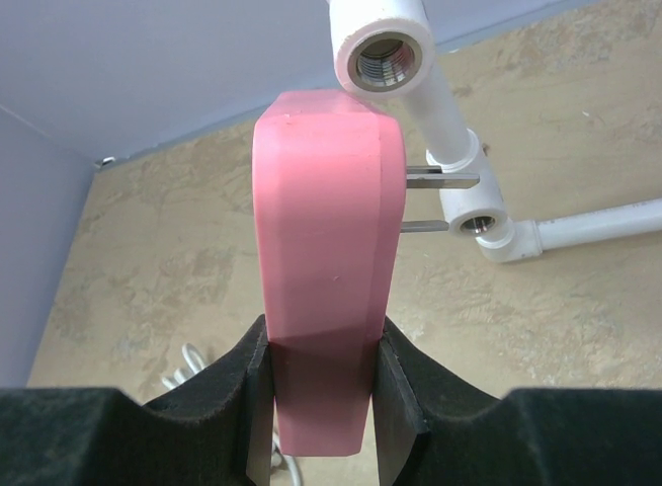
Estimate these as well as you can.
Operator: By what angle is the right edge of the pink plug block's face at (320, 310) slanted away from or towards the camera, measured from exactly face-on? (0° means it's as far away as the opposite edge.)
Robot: 0°
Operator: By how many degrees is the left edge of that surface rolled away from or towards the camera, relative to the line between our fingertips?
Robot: 1° towards the camera
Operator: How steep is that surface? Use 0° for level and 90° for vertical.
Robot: 67°
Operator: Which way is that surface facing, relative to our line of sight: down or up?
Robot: down
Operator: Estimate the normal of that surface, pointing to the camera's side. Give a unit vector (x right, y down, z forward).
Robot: x=0.02, y=0.60, z=-0.80
